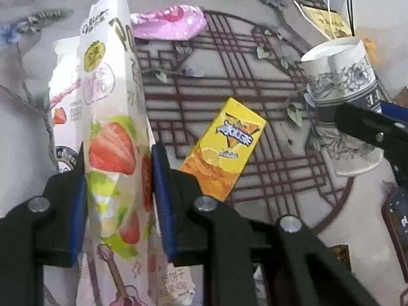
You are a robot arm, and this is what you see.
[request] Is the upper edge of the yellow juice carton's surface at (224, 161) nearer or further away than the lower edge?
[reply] further away
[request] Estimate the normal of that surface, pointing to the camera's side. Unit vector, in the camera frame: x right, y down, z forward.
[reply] (0.33, -0.46, -0.82)
